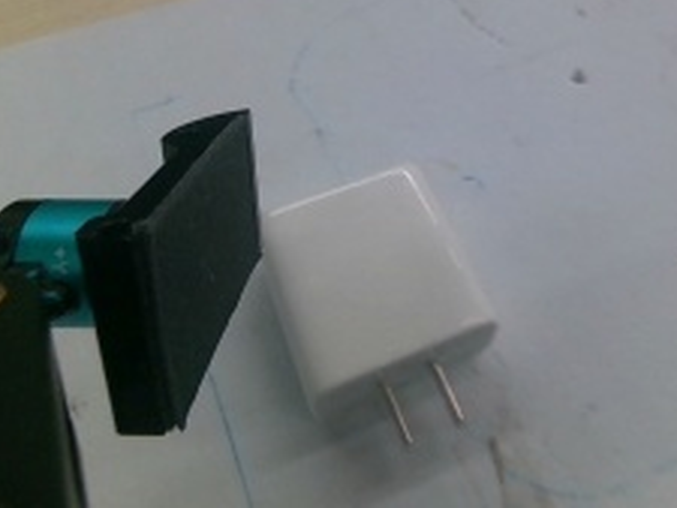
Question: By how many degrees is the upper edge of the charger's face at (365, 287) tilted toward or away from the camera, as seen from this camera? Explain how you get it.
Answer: Normal (right, down, forward): x=-0.06, y=-0.40, z=-0.92
Result: 20° away from the camera

